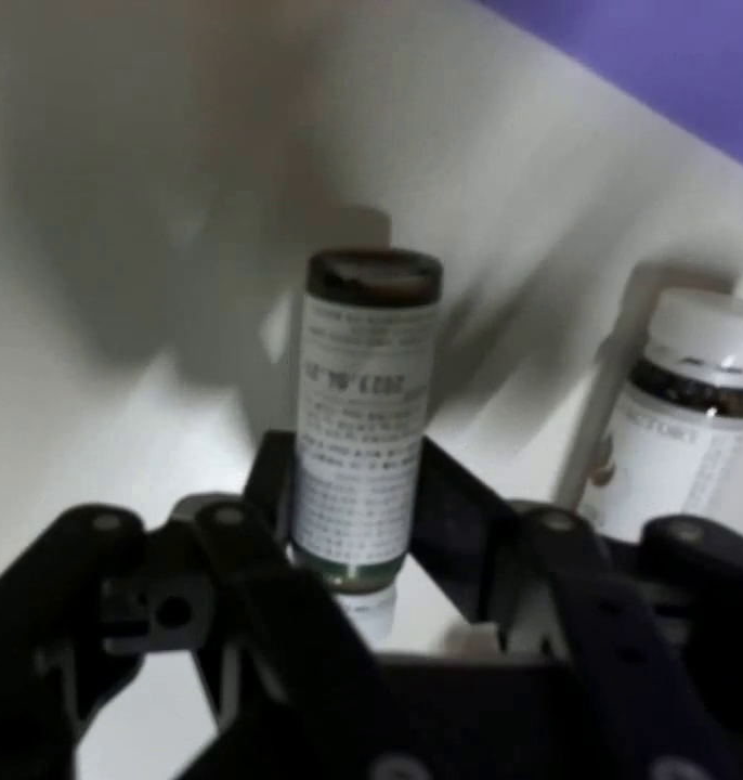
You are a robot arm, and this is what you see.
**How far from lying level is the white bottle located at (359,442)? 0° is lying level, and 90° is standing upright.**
4°

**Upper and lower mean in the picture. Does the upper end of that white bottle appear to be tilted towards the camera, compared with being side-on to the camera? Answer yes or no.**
yes

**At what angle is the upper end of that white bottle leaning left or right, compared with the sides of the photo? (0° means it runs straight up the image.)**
2° right

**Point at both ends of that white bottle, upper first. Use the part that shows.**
(365,247) and (353,642)

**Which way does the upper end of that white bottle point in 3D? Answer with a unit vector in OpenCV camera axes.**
[0.03, -0.95, -0.32]

